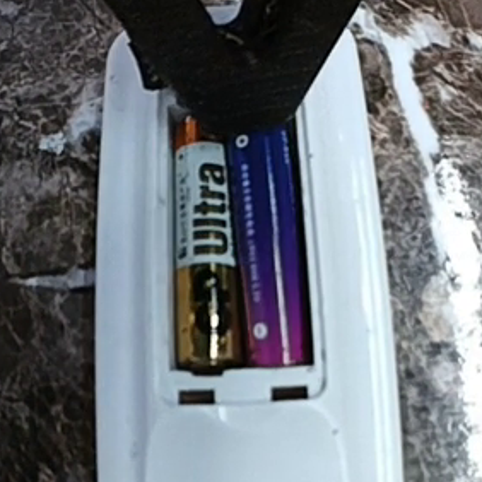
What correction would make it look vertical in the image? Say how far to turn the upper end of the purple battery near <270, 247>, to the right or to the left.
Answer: Turn it 5 degrees right.
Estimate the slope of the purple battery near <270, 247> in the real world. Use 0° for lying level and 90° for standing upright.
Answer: 1 degree.
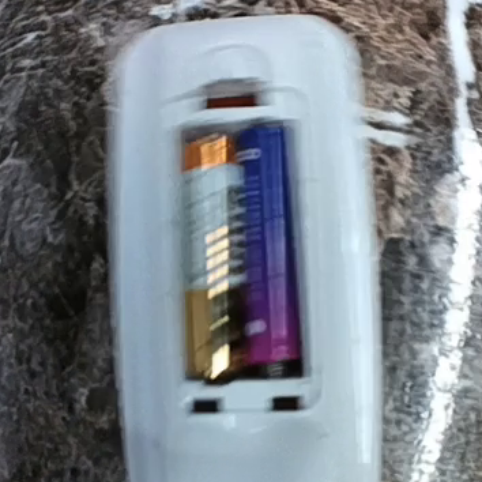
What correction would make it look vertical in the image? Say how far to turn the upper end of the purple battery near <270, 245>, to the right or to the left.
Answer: Turn it 3 degrees right.
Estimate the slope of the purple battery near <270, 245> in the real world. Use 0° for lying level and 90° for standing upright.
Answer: 0 degrees.
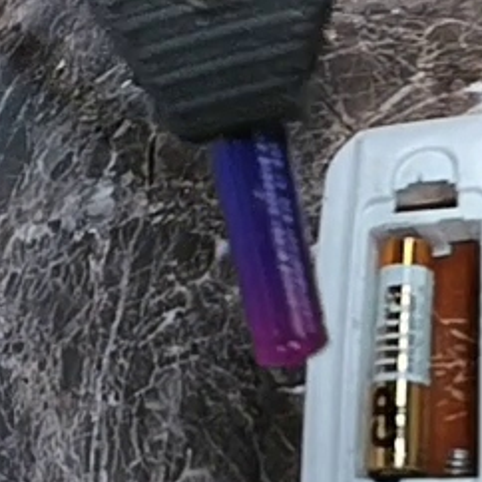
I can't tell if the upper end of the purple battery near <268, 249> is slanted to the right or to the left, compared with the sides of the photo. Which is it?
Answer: Left.
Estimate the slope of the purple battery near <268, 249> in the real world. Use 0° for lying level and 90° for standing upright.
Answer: 34 degrees.
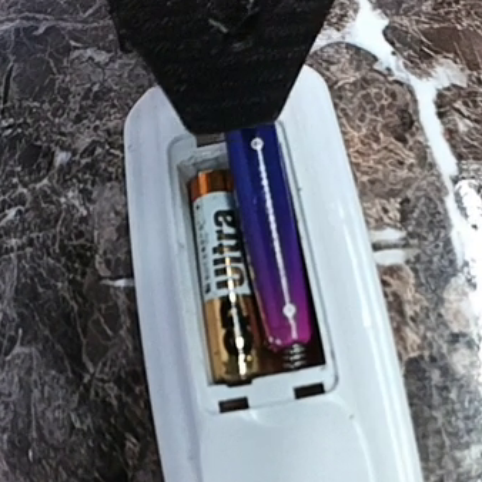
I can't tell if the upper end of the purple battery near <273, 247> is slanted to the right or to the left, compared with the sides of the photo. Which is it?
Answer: Left.
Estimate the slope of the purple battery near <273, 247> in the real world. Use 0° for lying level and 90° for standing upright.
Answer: 8 degrees.
